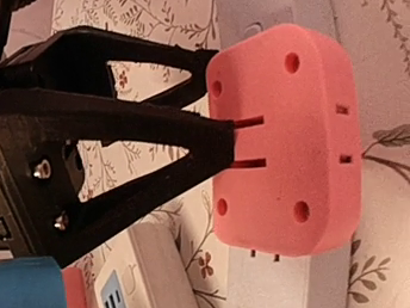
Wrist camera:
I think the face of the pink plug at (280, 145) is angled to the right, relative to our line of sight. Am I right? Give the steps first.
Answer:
Normal (right, down, forward): (-0.83, -0.01, -0.56)
Result: No
